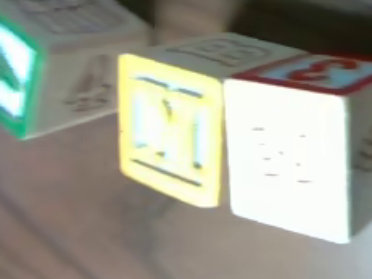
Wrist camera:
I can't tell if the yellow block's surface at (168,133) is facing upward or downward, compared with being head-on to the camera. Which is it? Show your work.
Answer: Normal (right, down, forward): x=-0.73, y=0.29, z=-0.62
Result: down
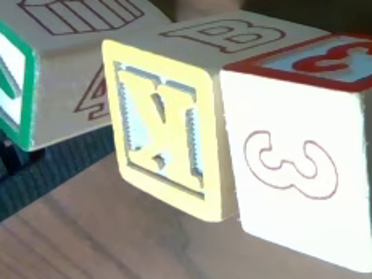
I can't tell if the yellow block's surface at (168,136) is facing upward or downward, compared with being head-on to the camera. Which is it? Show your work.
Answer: Normal (right, down, forward): x=-0.79, y=0.34, z=-0.51
Result: down
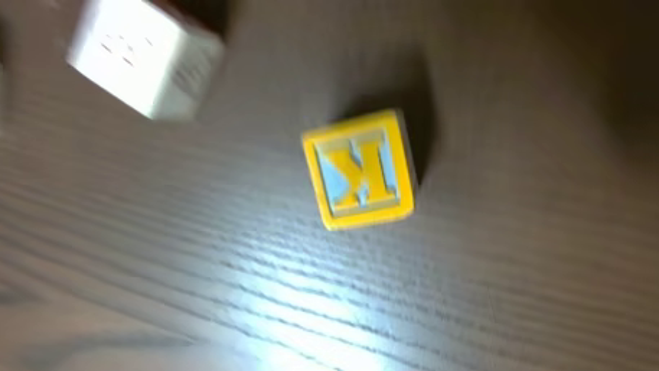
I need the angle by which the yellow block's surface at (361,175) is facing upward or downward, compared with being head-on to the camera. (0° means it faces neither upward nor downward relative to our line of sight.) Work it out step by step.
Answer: Normal (right, down, forward): x=-0.26, y=0.13, z=-0.96
Result: 6° down
